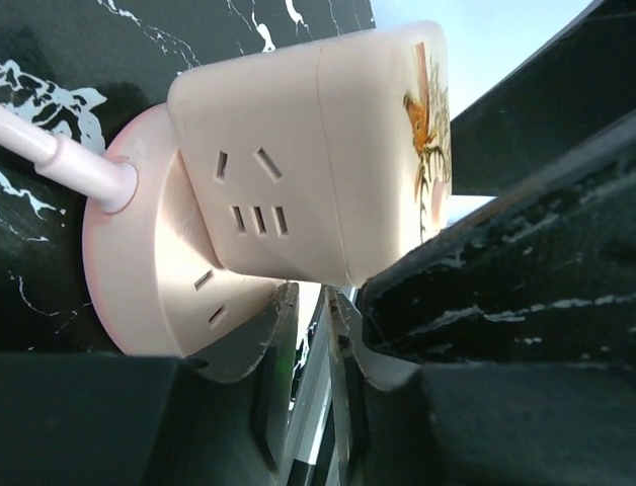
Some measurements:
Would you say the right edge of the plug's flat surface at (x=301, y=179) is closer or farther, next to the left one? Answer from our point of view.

closer

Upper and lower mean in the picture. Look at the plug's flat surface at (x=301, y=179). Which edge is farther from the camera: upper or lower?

lower

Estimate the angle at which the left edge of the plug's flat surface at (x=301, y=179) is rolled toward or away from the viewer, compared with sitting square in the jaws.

25 deg away

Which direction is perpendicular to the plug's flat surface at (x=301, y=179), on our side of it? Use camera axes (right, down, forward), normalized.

[-0.42, 0.47, -0.78]

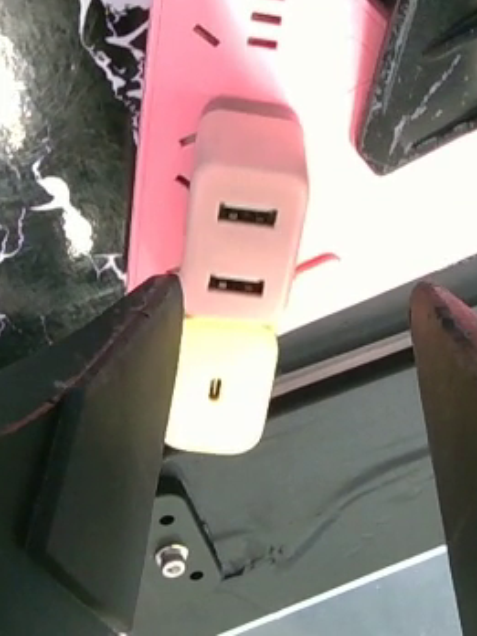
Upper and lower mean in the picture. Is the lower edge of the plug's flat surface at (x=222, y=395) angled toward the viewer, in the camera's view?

no

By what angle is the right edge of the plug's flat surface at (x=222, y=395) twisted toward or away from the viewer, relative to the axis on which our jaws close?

6 deg away

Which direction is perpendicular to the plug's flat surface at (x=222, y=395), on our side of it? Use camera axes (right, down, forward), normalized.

[0.01, 0.55, -0.83]

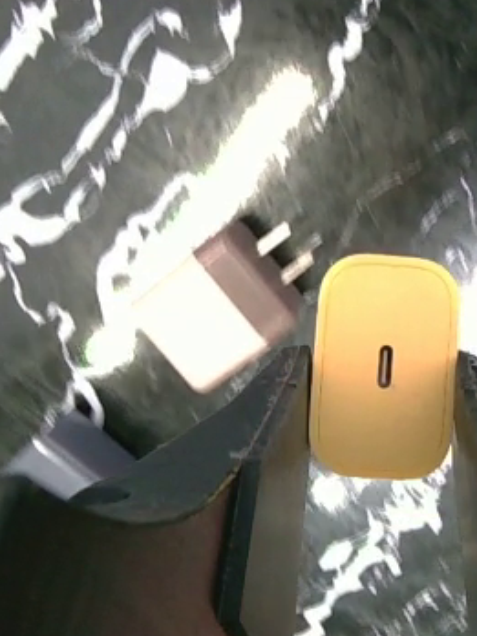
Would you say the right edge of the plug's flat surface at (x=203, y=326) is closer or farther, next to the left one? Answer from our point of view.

closer

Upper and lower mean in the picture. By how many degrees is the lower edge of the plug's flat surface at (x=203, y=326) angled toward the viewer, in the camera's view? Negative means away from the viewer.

-21

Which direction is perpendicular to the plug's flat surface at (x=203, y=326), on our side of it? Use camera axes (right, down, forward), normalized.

[-0.25, 0.33, -0.91]

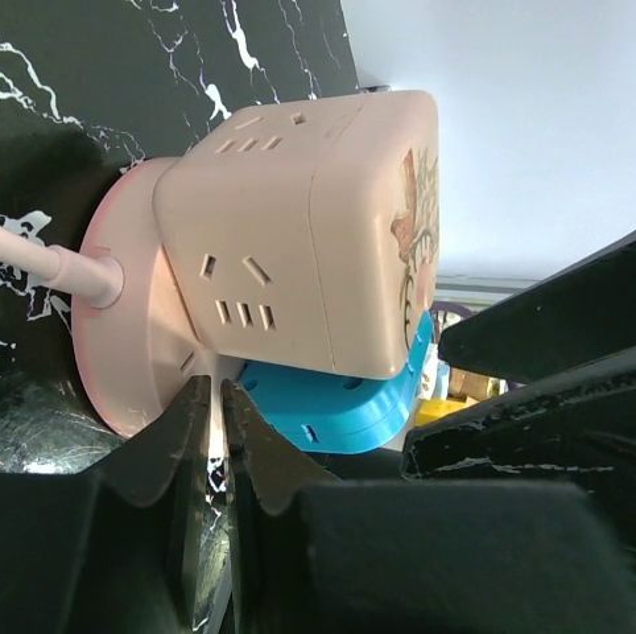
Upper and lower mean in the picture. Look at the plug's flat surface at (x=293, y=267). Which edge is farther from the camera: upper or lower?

lower

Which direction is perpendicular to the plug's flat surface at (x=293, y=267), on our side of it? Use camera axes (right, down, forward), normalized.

[-0.31, 0.61, -0.73]

